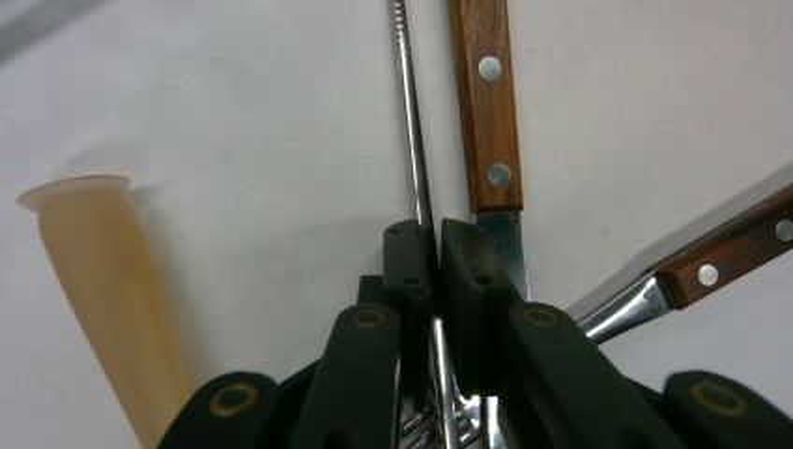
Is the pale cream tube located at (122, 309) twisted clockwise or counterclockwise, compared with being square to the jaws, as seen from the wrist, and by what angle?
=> counterclockwise by 19°
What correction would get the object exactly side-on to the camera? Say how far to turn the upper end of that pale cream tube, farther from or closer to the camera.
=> turn it farther from the camera by 3°
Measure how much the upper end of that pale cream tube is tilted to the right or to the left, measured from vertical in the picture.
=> to the left by 22°
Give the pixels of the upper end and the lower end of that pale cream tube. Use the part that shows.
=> (69, 178) and (174, 437)
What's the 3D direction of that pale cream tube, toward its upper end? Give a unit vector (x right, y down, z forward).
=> [-0.32, -0.94, -0.08]
